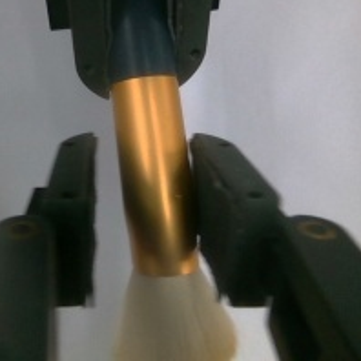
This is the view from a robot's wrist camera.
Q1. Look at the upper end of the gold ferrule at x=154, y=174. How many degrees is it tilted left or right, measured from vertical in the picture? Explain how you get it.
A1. Ends: upper x=145, y=77; lower x=164, y=275
Result: Left by 6 degrees.

